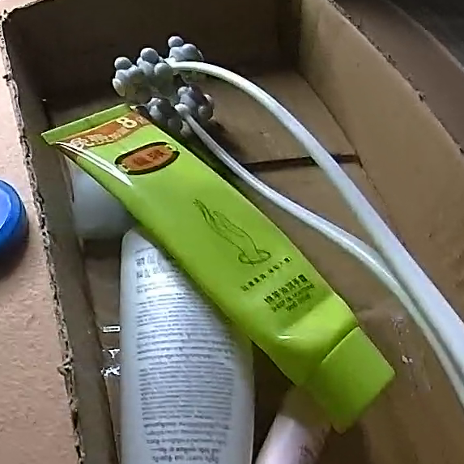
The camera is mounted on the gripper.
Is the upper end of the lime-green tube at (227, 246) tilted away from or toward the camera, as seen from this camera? away from the camera
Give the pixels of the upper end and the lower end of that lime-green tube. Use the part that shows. (63, 106) and (361, 414)
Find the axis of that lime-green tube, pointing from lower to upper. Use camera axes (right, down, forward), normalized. (-0.66, -0.62, 0.42)
